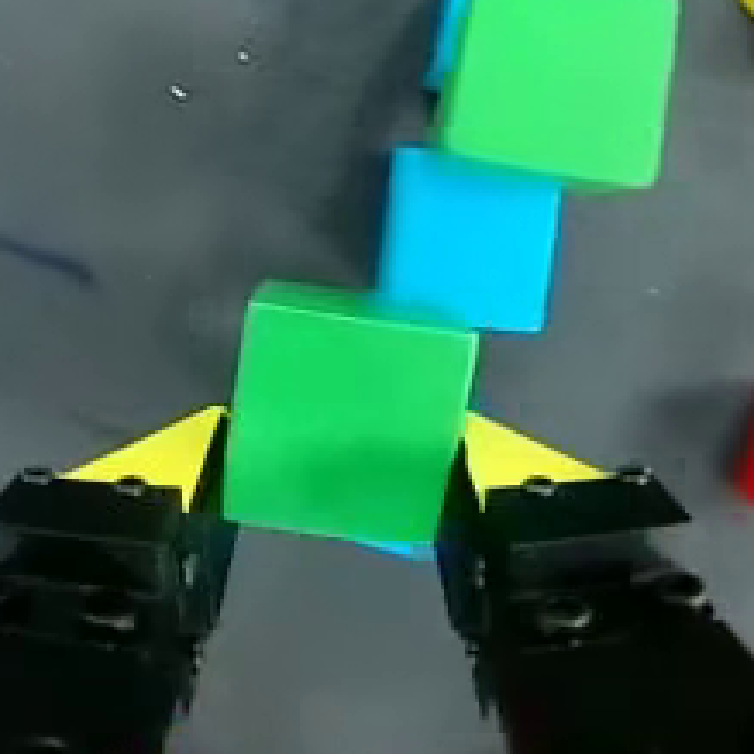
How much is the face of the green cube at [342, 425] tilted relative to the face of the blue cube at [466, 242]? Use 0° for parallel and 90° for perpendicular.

2°.

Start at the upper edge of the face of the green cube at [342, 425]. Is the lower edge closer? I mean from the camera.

Nope.

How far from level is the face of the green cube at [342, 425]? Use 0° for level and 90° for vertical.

1°.

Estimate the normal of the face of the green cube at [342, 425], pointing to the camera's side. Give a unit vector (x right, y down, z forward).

x=0.03, y=0.25, z=-0.97

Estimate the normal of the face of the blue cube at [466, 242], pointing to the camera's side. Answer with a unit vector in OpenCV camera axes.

x=-0.01, y=0.26, z=-0.97

